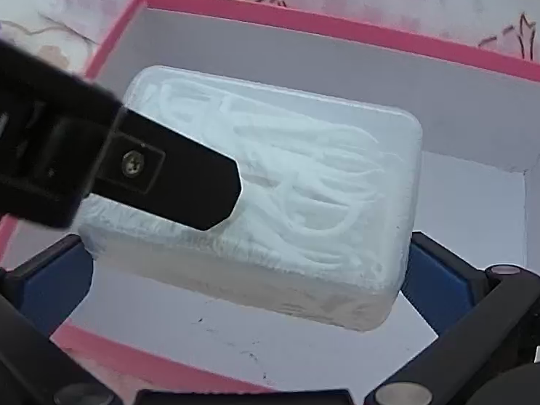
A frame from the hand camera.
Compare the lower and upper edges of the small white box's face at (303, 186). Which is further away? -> Upper.
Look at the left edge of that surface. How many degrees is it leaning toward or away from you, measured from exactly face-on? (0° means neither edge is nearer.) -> 0°.
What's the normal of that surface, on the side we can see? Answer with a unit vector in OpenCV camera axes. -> x=-0.05, y=-0.44, z=-0.90
